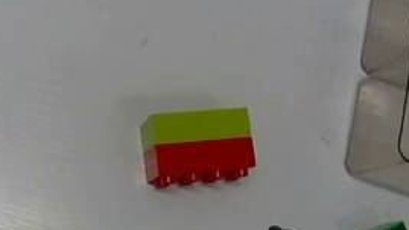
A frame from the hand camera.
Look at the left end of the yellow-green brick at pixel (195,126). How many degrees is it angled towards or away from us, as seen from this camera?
Towards us by 19°
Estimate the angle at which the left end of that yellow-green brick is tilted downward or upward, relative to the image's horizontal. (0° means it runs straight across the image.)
Downward by 5°
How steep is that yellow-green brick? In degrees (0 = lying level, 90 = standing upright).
0°
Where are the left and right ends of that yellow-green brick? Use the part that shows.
(141,130) and (249,121)
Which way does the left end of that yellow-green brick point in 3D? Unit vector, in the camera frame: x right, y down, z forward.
(-0.94, 0.07, -0.34)
